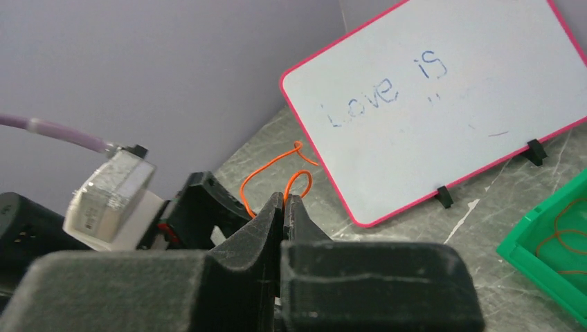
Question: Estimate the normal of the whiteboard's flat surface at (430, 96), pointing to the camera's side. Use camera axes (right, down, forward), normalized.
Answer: [-0.18, 0.05, -0.98]

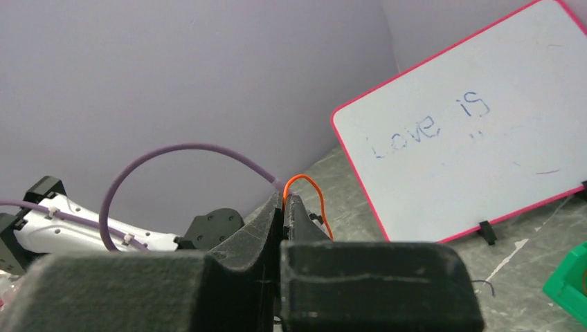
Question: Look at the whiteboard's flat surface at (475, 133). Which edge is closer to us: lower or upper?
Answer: the lower edge

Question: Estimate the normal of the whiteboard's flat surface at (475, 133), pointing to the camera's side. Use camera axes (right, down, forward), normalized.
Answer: [-0.37, -0.14, -0.92]

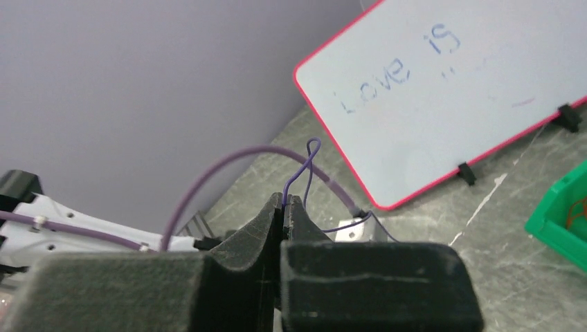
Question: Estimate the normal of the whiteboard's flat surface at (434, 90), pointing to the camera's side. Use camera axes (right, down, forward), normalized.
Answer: [-0.33, 0.06, -0.94]

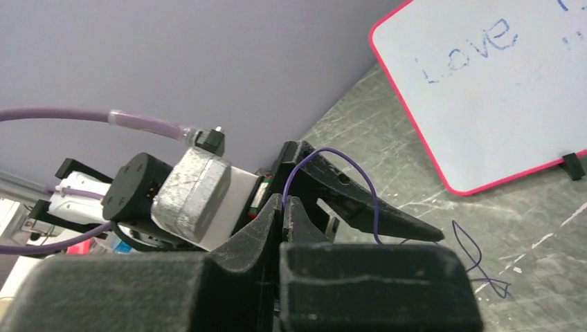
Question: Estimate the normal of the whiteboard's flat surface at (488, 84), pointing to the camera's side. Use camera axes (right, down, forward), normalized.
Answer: [-0.50, 0.20, -0.84]

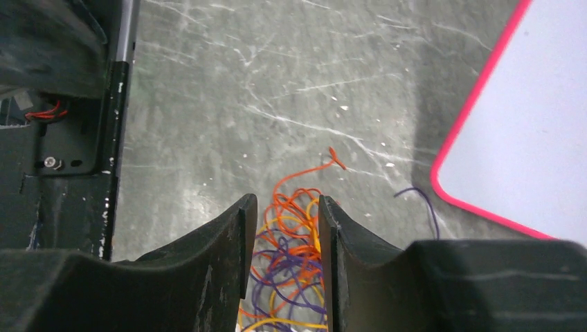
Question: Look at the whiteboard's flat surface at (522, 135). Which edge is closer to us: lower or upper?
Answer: the upper edge

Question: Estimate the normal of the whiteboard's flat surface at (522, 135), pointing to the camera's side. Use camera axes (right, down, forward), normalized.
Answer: [-0.39, 0.38, -0.84]

